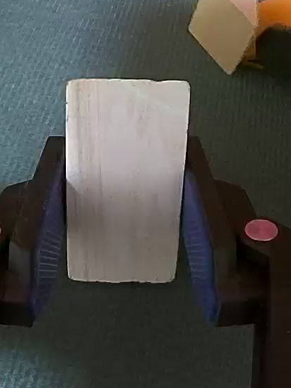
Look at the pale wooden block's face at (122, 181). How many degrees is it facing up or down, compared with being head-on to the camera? 23 degrees down
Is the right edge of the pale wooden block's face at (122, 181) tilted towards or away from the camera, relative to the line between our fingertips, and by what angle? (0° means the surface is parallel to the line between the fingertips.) 1 degree towards the camera
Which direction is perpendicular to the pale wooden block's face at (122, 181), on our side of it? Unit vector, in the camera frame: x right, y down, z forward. x=0.04, y=0.41, z=-0.91
